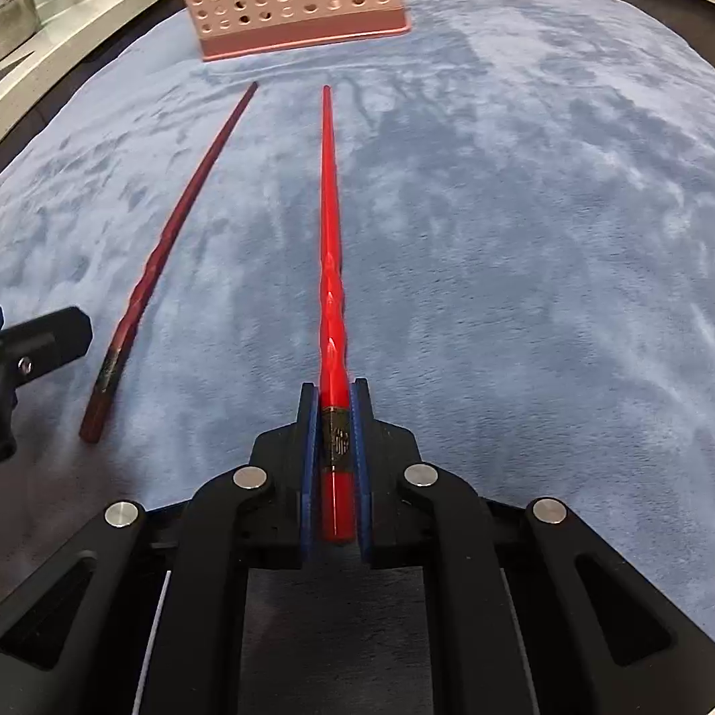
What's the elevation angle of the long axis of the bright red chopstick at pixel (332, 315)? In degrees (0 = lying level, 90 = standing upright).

3°

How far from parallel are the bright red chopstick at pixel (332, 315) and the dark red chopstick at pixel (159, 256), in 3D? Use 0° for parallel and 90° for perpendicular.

12°

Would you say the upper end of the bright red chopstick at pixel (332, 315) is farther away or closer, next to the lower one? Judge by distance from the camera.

farther away

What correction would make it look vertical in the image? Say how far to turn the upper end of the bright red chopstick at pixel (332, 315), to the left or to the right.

turn it right by 2°

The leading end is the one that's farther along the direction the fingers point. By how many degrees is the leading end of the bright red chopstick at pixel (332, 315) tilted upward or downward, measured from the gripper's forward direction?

up by 38°

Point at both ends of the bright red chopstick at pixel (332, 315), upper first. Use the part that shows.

(326, 86) and (338, 543)

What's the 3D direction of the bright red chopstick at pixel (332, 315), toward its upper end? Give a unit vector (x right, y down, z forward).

x=-0.06, y=-0.88, z=0.47

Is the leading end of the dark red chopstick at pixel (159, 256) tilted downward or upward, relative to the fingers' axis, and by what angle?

up by 43°

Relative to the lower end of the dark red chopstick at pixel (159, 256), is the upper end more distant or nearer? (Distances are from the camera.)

more distant

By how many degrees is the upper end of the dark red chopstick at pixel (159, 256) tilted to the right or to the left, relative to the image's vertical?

right by 25°

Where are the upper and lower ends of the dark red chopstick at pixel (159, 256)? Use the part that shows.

(256, 82) and (87, 442)

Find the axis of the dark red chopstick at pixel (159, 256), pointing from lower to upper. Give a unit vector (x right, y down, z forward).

x=0.14, y=-0.91, z=0.40

